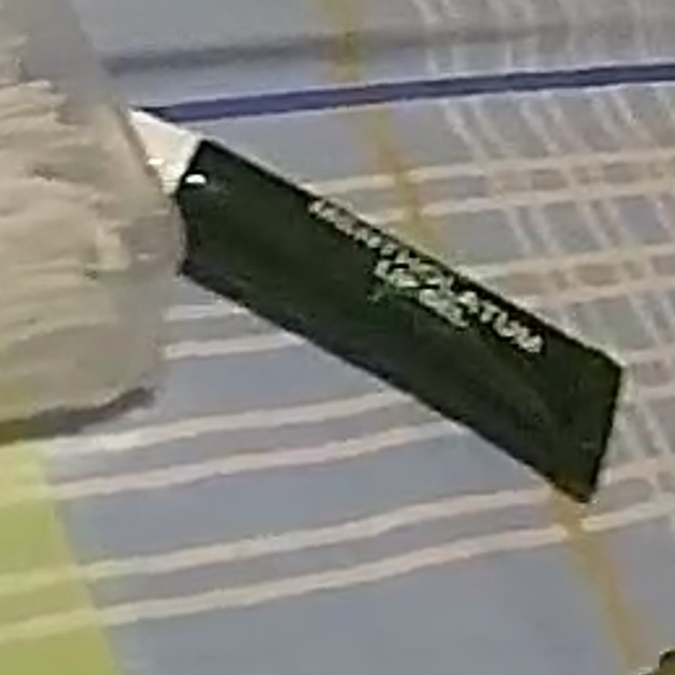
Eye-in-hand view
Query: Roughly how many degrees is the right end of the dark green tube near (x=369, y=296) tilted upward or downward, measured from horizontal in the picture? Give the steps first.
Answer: Ends: right (x=621, y=451); left (x=111, y=149)
Result: 31° down
